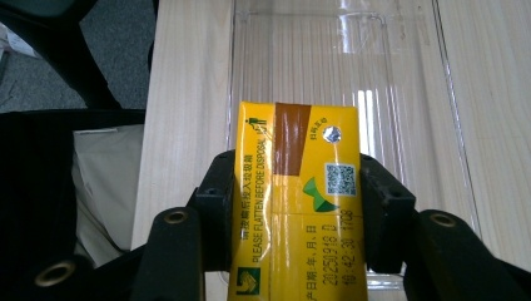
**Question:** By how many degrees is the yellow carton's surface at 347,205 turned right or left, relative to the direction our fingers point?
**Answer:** right by 3°

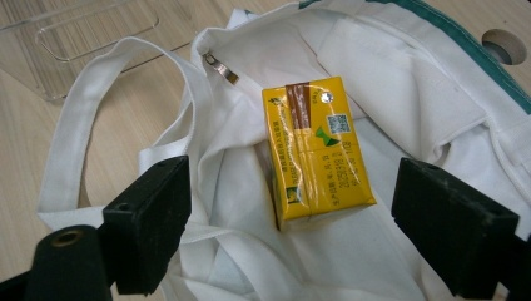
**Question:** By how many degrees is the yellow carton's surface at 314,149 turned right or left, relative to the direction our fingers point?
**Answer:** left by 3°

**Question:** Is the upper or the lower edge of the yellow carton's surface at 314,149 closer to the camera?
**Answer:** lower

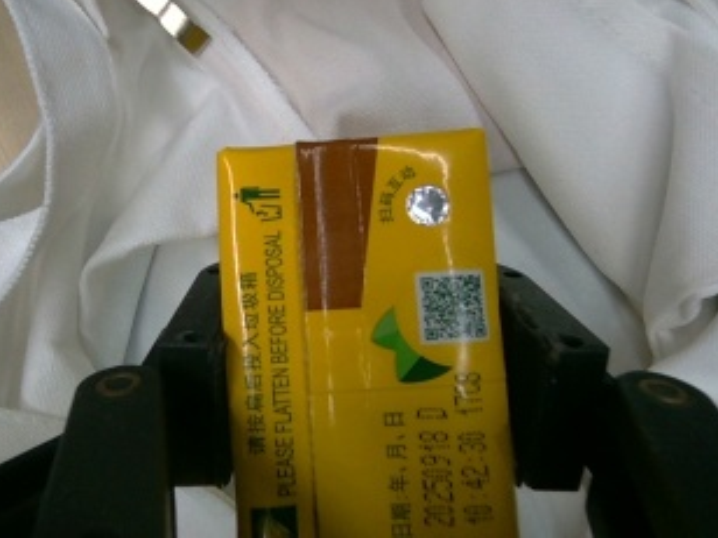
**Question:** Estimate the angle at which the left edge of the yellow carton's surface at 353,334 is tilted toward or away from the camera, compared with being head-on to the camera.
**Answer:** 0°

